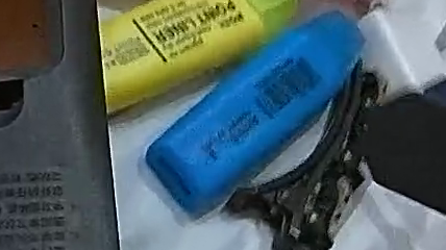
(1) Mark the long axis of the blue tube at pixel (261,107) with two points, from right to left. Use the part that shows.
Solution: (353,21) and (165,189)
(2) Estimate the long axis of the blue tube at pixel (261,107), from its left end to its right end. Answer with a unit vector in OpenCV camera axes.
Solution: (0.57, -0.47, 0.67)
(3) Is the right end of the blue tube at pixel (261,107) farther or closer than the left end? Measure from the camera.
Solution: Farther
